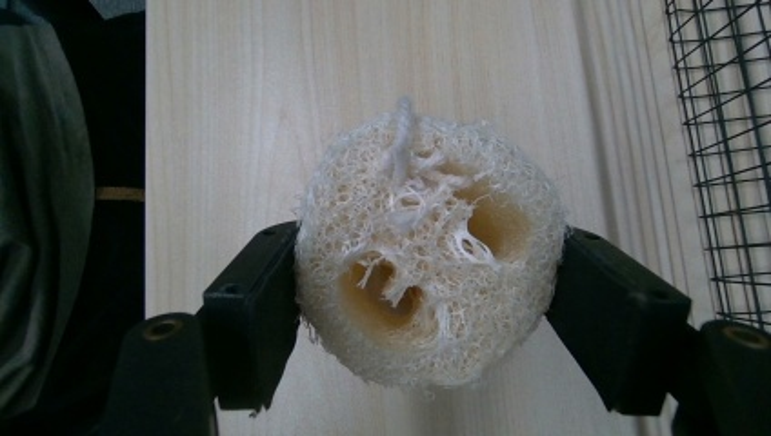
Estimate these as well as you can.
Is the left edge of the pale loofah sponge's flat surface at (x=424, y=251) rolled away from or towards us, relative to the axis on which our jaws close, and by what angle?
Towards us by 2°.
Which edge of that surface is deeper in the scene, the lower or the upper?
The lower edge.
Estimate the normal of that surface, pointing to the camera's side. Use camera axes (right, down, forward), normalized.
x=0.05, y=0.08, z=-1.00
